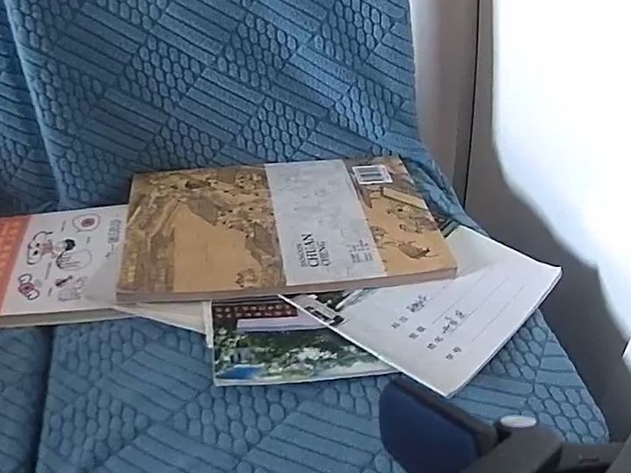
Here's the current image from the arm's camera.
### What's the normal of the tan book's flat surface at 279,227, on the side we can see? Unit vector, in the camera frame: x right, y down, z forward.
x=0.00, y=-0.80, z=-0.60

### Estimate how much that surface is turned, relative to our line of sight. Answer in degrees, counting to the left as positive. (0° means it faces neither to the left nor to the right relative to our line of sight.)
3

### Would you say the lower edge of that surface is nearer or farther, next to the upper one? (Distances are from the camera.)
Nearer

